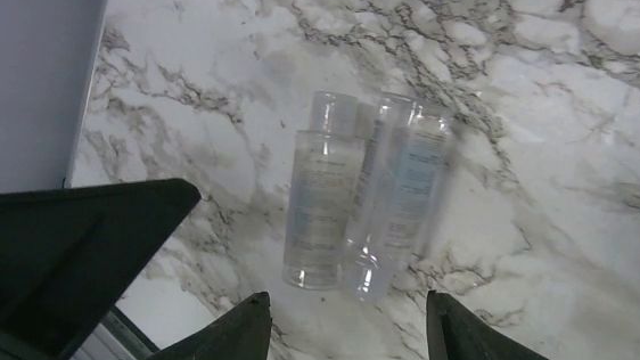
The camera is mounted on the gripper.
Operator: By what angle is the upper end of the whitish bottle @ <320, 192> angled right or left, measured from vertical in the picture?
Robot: Right by 7°.
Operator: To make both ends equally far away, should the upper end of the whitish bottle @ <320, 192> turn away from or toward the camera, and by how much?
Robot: Turn it away from the camera by 3°.
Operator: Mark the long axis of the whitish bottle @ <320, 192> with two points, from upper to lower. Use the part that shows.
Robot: <333, 93> and <309, 289>
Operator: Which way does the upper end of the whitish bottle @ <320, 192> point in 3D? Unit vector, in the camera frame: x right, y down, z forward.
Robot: (0.13, -0.99, -0.02)
